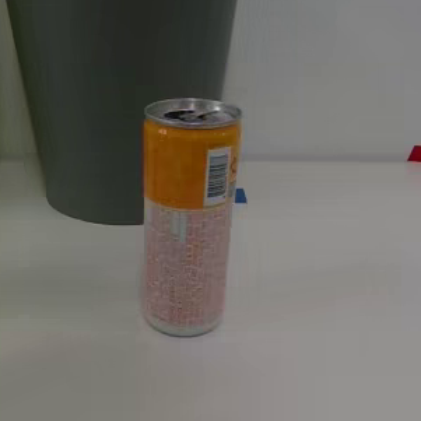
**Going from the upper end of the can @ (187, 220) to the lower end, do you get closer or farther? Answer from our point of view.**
farther

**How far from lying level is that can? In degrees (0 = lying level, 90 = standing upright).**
89°

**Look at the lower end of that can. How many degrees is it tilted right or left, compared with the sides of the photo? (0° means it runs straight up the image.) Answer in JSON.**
{"direction": "left", "degrees": 2}

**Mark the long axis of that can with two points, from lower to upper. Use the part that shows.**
(183, 334) and (192, 98)

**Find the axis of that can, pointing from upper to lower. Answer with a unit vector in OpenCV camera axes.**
[-0.05, 0.91, 0.42]

